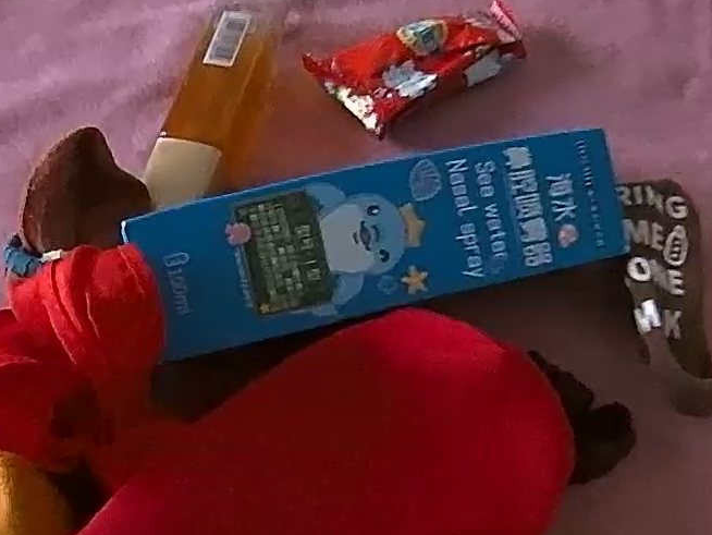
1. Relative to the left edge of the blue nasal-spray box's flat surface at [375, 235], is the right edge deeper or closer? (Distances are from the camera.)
deeper
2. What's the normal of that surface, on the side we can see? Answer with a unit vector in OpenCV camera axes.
(0.27, 0.01, -0.96)
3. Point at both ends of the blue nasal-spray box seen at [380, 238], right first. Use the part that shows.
[621, 187] and [137, 299]
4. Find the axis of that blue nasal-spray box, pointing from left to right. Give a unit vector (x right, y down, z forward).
(0.94, -0.24, 0.26)
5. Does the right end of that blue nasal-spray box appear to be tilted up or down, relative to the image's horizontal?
up
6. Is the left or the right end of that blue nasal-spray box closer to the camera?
left
